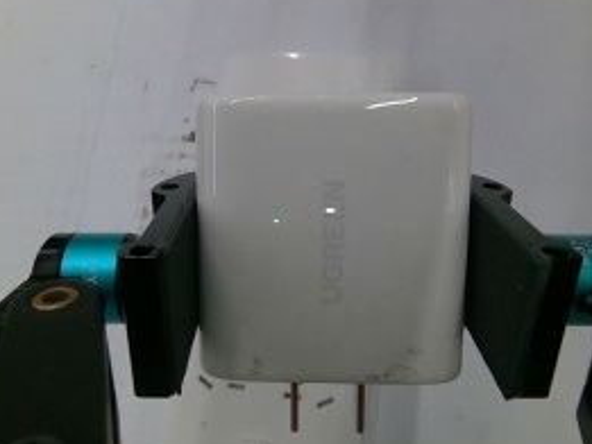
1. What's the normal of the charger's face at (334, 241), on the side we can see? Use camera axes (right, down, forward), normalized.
[-0.04, 0.13, -0.99]
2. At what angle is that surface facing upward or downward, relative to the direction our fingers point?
12 deg up.
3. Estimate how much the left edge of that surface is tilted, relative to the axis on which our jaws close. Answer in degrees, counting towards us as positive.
-4
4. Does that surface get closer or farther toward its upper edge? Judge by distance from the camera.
Closer.
